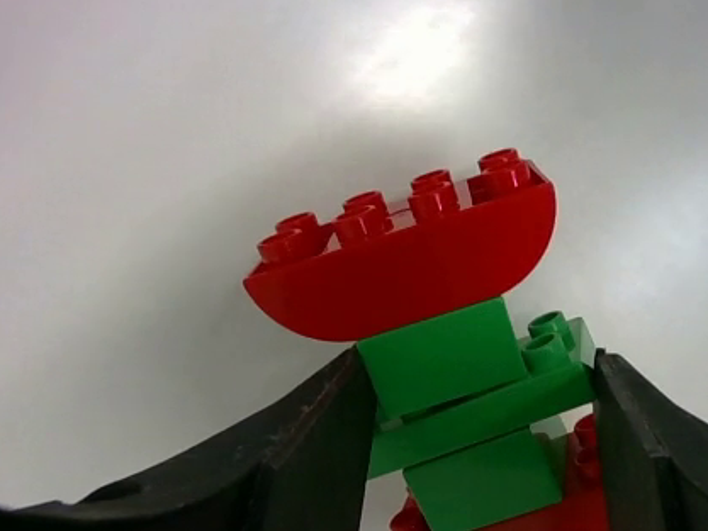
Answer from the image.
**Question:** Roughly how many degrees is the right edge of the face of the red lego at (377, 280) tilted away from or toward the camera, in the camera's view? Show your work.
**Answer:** Normal (right, down, forward): x=-0.14, y=0.35, z=-0.93
Result: Toward the camera by 7 degrees

